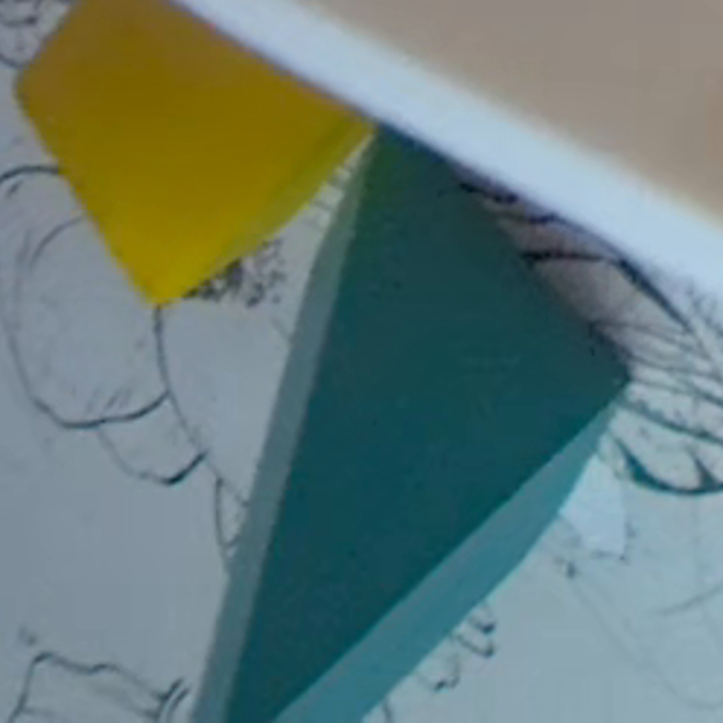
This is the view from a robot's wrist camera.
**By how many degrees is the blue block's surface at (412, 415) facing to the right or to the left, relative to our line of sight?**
9° right

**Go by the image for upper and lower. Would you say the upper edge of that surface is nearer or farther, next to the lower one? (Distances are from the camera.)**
farther

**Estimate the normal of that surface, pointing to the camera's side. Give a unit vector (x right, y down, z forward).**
x=0.14, y=-0.44, z=-0.89

